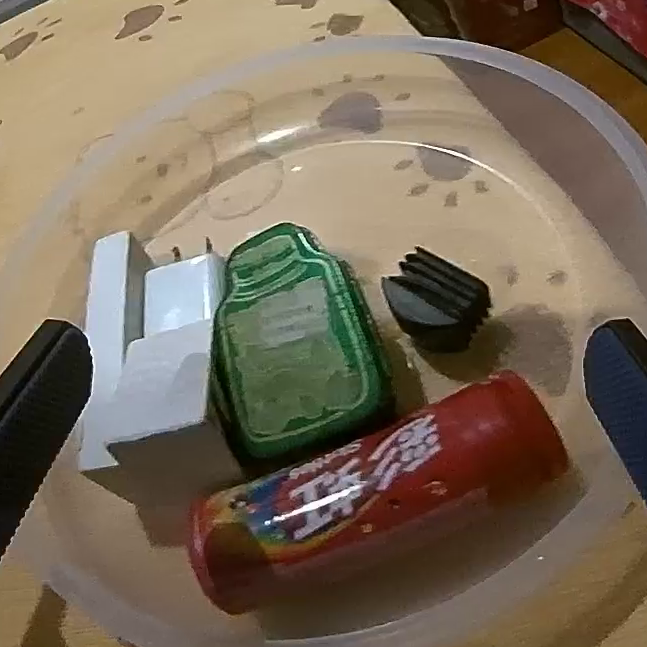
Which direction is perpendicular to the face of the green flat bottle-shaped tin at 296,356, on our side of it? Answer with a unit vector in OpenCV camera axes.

(-0.39, -0.32, -0.87)

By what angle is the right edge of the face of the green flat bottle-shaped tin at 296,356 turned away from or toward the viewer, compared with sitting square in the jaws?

21 degrees toward

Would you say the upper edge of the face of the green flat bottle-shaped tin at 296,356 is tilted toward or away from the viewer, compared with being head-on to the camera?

away

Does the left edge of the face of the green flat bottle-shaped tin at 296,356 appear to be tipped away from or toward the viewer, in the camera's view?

away

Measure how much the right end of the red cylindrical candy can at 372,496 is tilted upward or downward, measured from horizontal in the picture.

22 degrees up

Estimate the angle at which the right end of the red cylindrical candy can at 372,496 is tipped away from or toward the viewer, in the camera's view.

4 degrees toward

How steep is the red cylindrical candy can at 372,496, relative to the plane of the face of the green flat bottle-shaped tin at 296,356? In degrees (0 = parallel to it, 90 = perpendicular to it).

12 degrees

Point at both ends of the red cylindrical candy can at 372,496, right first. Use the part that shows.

548,412 and 189,560

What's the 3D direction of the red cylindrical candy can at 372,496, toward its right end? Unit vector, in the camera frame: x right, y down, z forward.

(0.92, -0.40, -0.02)

